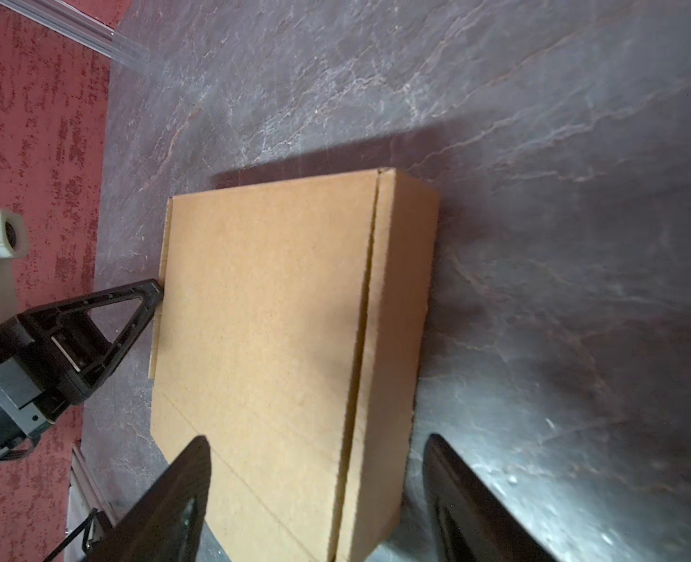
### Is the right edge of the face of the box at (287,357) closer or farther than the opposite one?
Closer

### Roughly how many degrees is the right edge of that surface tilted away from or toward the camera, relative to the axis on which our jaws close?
Toward by 46 deg

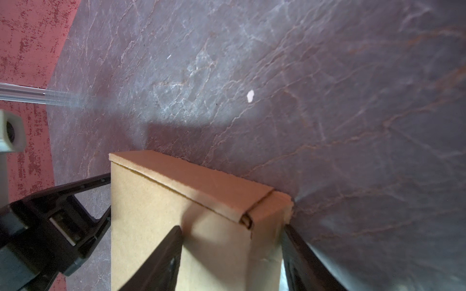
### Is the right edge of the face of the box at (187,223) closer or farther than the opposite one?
Closer

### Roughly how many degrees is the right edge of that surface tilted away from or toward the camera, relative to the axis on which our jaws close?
Toward by 34 deg

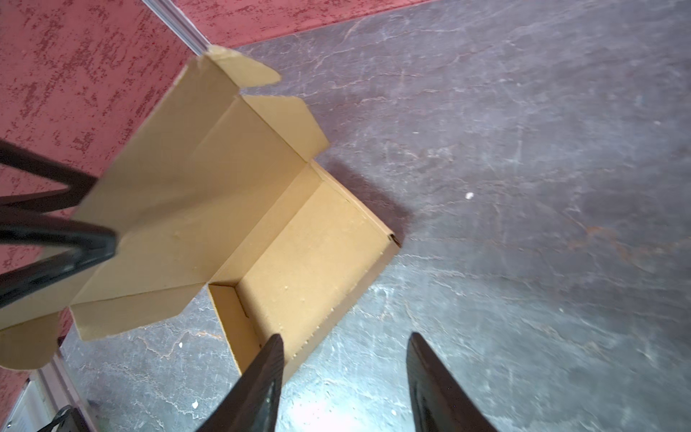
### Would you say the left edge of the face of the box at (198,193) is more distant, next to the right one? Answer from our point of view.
No

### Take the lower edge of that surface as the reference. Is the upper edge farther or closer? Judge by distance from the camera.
Closer

